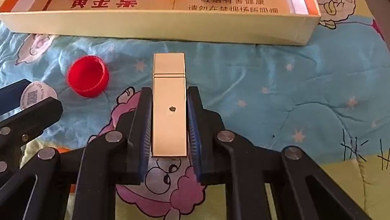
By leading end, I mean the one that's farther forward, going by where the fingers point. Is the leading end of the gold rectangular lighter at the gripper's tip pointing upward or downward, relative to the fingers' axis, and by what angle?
up by 40°

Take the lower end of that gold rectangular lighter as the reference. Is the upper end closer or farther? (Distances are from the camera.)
farther

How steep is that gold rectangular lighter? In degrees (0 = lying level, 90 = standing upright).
3°

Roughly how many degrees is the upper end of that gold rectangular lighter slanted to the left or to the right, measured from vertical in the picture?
right by 1°

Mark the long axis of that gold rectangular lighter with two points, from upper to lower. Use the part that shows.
<171, 53> and <169, 157>

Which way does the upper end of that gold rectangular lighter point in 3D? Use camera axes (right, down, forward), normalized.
(-0.02, -0.96, 0.28)

